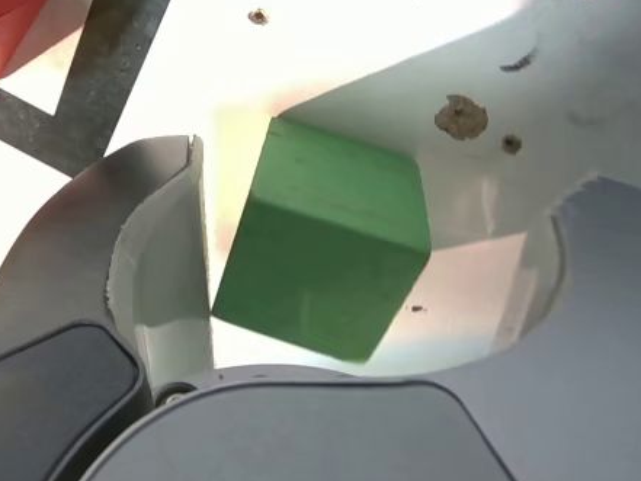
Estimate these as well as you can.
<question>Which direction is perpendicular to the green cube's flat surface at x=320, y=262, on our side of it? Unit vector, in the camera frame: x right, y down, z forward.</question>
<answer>x=-0.03, y=0.50, z=-0.87</answer>
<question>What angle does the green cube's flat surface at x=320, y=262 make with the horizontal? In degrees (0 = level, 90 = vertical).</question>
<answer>7°</answer>
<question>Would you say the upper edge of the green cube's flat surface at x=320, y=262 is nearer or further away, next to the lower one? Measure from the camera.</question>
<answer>nearer</answer>
